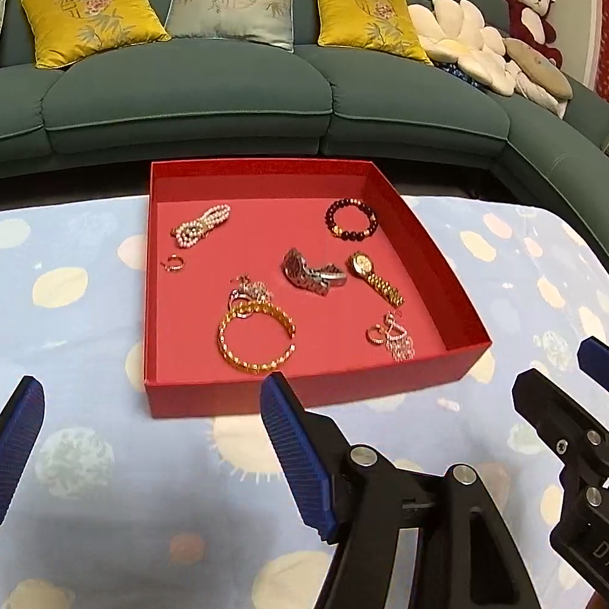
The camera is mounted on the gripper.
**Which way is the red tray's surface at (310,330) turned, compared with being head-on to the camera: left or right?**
right

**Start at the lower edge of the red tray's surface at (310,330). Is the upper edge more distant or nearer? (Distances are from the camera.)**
more distant

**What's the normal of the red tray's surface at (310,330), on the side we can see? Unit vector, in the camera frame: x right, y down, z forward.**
[0.21, -0.64, -0.74]

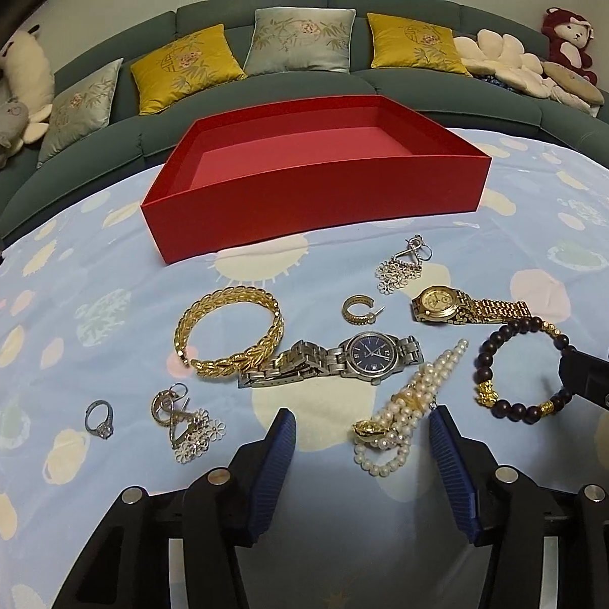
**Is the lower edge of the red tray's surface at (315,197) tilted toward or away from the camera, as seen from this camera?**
away

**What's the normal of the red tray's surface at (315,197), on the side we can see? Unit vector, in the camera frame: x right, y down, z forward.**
[0.18, 0.72, -0.67]

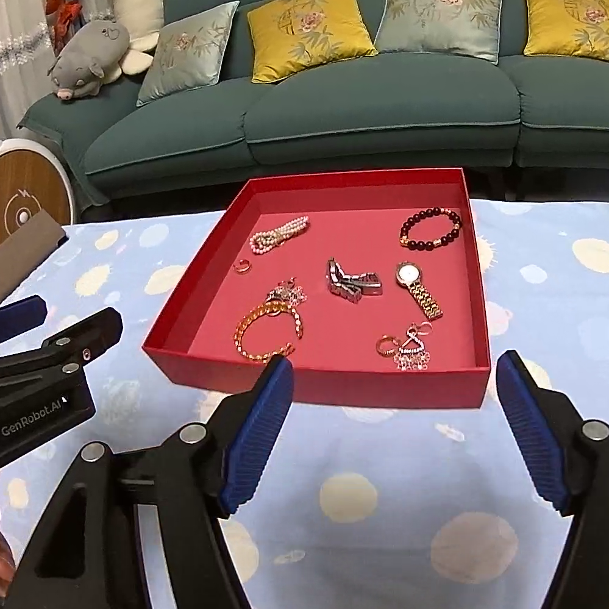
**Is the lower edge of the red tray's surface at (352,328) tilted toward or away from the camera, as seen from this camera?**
toward

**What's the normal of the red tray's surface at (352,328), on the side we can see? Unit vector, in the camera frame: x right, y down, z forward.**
[-0.24, -0.67, -0.70]

